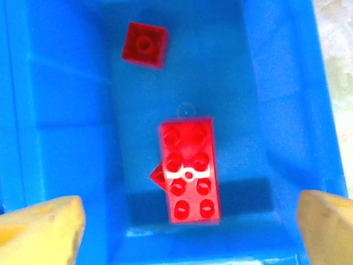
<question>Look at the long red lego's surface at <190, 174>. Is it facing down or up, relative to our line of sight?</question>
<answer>down</answer>
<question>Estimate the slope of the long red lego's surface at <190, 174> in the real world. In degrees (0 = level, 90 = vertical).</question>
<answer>3°</answer>
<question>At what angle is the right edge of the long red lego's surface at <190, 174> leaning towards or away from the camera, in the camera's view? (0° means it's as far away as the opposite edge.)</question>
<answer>towards by 5°</answer>
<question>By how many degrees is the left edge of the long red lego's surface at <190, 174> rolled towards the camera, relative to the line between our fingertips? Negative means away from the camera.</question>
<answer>-5</answer>
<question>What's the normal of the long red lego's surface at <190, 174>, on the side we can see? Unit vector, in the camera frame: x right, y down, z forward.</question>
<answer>(-0.13, 0.12, -0.98)</answer>
